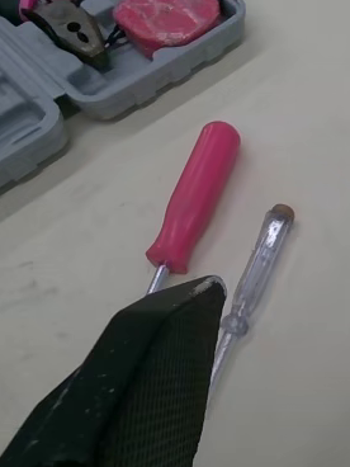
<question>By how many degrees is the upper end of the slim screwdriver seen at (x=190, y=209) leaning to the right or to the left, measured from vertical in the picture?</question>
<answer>right by 23 deg</answer>
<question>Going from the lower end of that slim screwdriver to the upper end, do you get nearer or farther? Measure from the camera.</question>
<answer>farther</answer>
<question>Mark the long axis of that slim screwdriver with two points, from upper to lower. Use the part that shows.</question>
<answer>(x=227, y=123) and (x=152, y=295)</answer>
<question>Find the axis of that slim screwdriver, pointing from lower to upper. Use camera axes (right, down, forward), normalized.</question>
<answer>(0.37, -0.88, 0.30)</answer>
